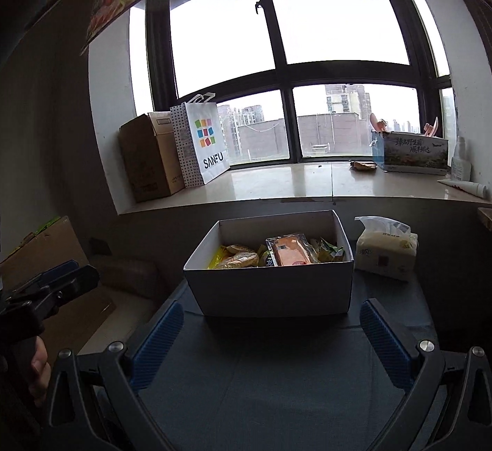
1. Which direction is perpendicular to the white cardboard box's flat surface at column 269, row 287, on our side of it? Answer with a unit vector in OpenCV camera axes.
[-0.20, 0.43, -0.88]
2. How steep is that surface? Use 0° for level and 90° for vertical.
90°.
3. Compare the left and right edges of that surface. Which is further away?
The left edge.
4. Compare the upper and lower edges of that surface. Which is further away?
The lower edge.
